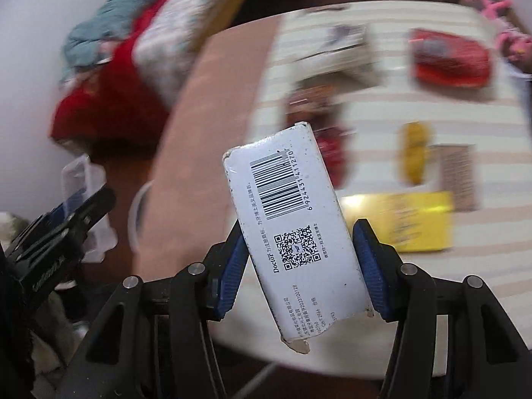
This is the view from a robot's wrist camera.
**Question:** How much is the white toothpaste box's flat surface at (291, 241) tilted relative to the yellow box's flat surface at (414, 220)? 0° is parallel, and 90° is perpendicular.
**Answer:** 15°.

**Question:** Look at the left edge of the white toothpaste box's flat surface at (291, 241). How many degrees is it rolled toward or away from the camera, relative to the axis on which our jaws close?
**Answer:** 2° away.

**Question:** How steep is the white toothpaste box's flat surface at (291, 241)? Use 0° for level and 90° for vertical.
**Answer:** 15°.

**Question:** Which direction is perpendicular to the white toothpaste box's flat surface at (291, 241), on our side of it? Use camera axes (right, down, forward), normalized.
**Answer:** [-0.17, -0.18, -0.97]

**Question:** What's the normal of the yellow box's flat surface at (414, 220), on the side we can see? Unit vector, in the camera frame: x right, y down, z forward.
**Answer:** [-0.42, -0.21, -0.89]

